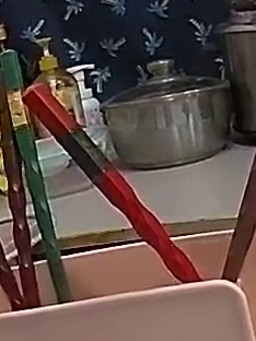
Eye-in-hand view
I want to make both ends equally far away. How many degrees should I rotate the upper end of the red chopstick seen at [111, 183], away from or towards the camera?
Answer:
turn it 12 degrees away from the camera
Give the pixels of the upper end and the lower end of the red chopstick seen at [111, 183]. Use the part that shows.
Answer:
[27, 87] and [195, 283]
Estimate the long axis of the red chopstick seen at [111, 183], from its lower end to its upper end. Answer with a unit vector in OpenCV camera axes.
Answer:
[-0.62, -0.76, -0.21]
